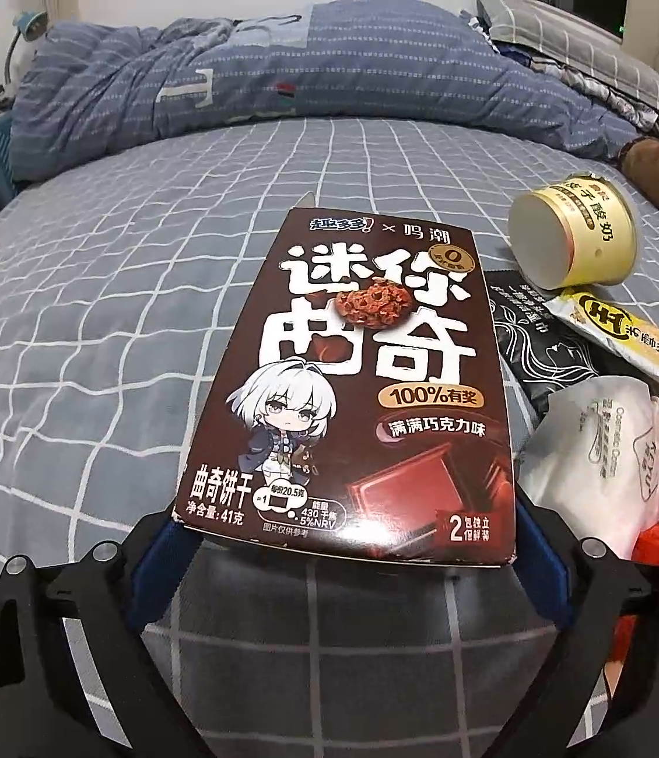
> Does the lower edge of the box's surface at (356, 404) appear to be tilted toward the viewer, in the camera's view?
yes
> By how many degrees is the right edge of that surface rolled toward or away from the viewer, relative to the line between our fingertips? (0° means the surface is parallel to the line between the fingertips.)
1° away from the viewer
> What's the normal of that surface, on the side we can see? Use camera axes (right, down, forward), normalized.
[-0.01, -0.57, -0.82]
